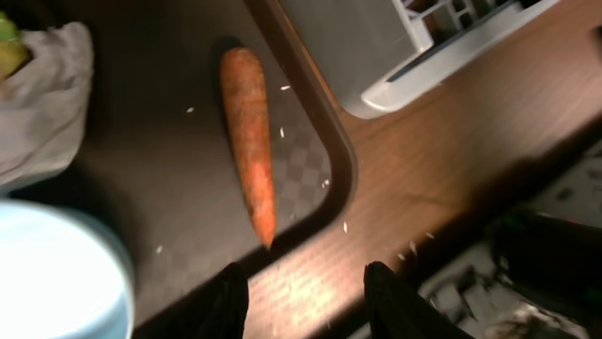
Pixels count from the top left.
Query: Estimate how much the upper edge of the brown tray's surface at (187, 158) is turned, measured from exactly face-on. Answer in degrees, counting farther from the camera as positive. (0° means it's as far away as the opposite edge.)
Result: -2
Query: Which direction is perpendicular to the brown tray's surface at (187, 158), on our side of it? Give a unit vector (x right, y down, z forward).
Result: [0.23, 0.07, -0.97]
